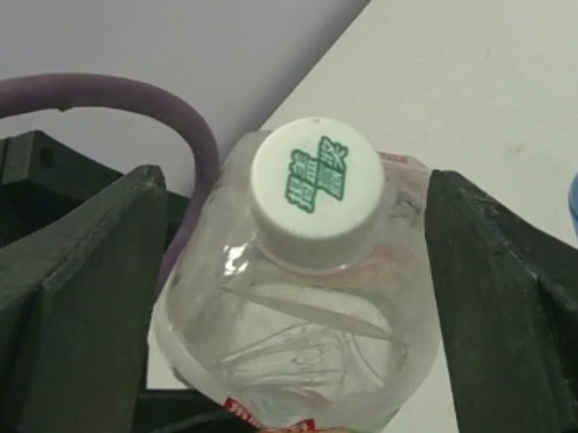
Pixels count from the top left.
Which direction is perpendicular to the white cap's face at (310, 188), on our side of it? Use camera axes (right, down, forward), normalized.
(0.03, -0.37, -0.93)

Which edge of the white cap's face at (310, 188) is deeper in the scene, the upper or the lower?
upper

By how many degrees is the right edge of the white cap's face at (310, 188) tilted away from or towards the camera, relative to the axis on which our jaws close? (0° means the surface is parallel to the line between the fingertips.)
3° away

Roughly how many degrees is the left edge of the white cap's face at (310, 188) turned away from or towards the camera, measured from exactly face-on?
3° towards

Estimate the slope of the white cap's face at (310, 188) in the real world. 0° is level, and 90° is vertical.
30°

